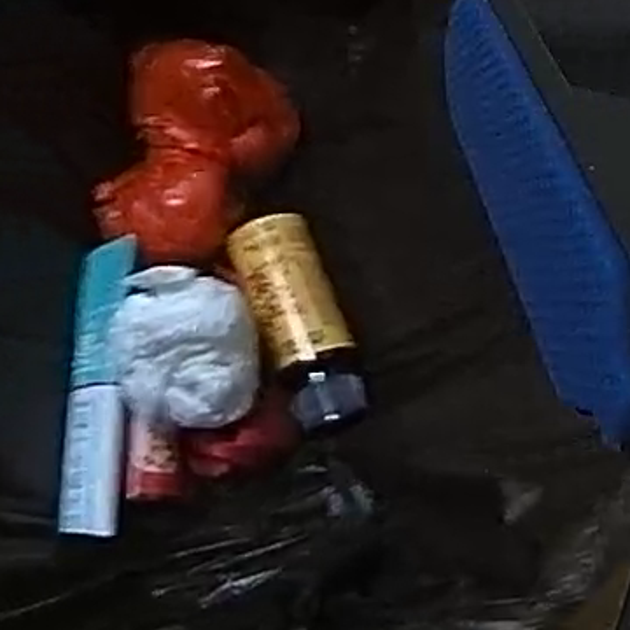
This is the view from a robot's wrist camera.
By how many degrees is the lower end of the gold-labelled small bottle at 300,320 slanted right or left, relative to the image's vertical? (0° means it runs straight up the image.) right by 23 degrees
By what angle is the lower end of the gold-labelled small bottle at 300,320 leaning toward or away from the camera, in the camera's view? toward by 21 degrees
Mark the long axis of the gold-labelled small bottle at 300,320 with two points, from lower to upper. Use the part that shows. 344,423 and 257,217
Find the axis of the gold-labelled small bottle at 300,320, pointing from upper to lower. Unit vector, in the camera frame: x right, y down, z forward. x=0.36, y=0.86, z=-0.36
